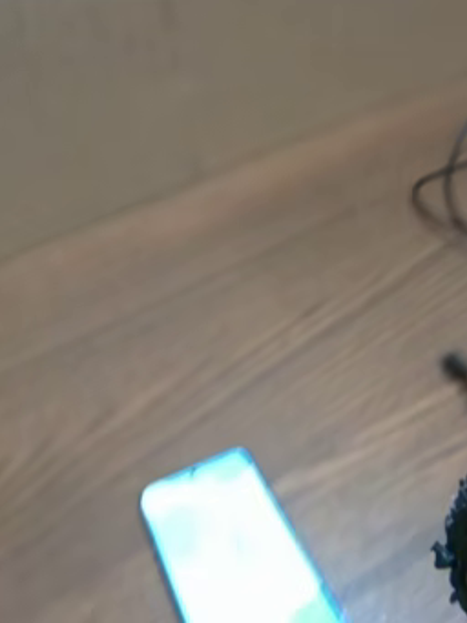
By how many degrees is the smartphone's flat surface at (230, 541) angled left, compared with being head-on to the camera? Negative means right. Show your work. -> Normal (right, down, forward): (-0.13, -0.72, -0.68)
Result: 8
